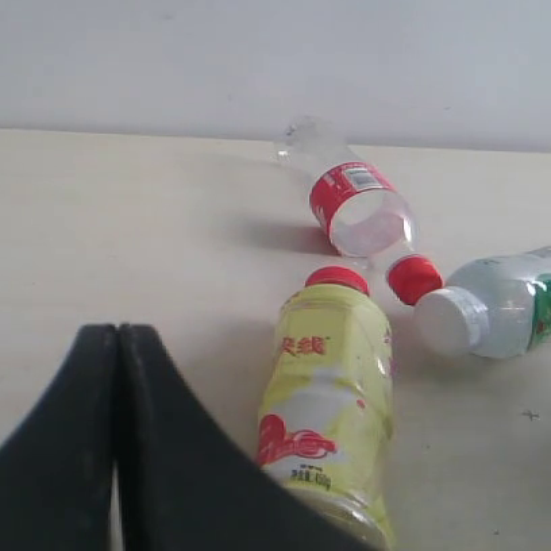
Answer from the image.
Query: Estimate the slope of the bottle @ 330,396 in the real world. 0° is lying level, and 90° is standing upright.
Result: 1 deg.
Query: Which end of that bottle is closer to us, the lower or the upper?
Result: The lower end.
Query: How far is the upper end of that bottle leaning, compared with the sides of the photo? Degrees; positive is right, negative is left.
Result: 3
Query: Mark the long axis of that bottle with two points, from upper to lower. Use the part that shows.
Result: 336,266 and 323,539
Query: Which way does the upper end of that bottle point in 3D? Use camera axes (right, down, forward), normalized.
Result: [0.11, -0.55, 0.83]
